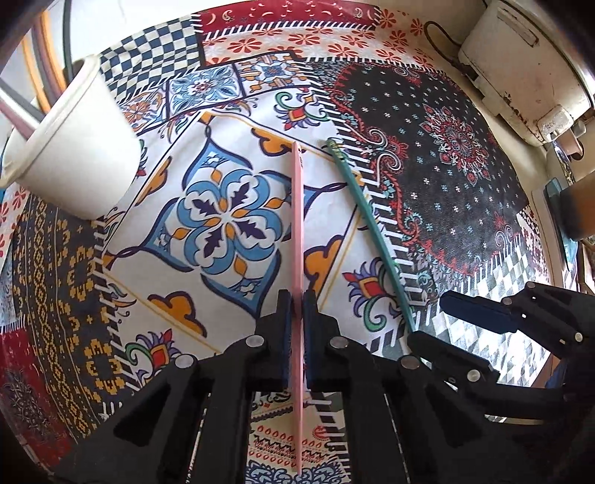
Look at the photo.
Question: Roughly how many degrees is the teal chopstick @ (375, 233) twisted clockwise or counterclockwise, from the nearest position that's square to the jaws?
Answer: CCW by 24°

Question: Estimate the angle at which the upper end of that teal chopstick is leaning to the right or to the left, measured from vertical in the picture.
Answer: Left by 24°

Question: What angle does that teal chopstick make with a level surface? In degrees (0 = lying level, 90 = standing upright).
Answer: 1°

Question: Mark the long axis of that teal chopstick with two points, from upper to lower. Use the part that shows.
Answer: (328, 139) and (413, 330)

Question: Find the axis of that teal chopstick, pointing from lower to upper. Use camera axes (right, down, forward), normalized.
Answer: (-0.37, -0.91, 0.16)

